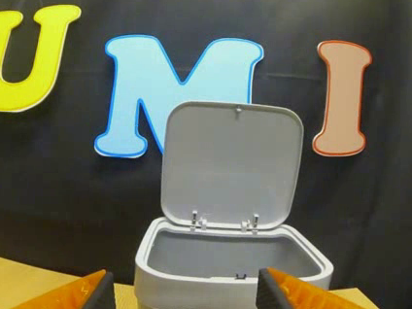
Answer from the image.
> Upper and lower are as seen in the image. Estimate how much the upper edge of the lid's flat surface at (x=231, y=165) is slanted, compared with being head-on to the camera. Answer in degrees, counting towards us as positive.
15
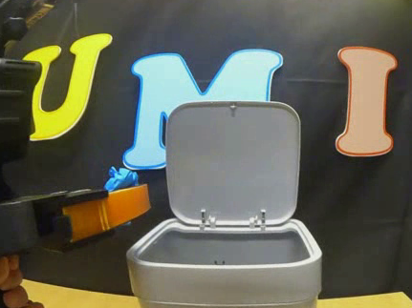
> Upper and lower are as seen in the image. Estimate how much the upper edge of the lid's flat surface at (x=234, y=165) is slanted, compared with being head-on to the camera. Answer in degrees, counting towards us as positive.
9
